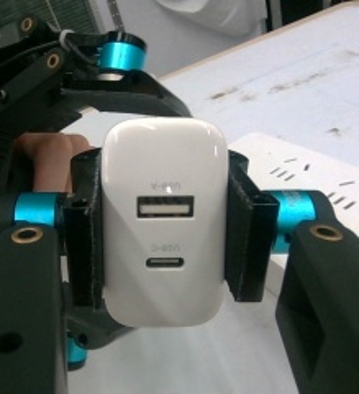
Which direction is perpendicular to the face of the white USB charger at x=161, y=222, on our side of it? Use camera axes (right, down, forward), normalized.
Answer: (0.11, 0.14, -0.98)
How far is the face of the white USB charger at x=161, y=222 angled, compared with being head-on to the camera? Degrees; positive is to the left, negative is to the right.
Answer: -4
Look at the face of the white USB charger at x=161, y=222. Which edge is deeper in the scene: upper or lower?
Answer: The lower edge
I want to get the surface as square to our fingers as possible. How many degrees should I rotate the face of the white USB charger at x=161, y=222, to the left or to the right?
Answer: Turn it 2° to the right
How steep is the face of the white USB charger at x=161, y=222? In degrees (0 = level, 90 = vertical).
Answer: 65°
